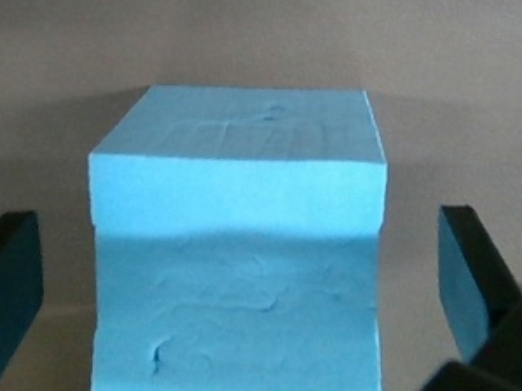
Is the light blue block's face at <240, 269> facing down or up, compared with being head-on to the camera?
down

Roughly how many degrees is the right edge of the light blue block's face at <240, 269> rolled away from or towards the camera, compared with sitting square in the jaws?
3 deg towards the camera

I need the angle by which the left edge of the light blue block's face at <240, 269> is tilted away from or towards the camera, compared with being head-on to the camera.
7 deg away from the camera

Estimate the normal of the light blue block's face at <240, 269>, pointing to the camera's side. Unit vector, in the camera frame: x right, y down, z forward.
[-0.08, 0.34, -0.94]

